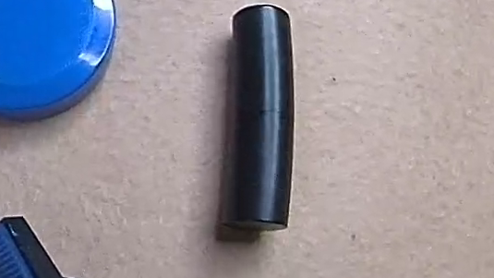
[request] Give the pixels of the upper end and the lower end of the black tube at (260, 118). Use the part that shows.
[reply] (259, 5) and (250, 231)
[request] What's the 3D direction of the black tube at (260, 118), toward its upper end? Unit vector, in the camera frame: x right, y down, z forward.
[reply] [0.05, -0.97, 0.25]
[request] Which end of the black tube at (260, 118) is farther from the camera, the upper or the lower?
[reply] upper
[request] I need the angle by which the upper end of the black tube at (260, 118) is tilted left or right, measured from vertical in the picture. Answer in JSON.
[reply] {"direction": "right", "degrees": 2}
